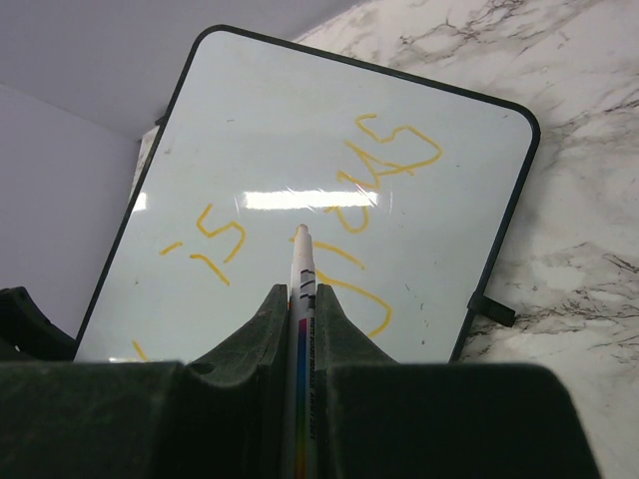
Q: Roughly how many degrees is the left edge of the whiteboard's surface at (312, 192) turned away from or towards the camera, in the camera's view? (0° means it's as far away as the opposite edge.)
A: Away by 14 degrees
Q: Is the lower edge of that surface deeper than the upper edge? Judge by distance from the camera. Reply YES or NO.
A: NO
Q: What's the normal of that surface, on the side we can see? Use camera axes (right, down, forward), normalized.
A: [-0.22, -0.13, -0.97]
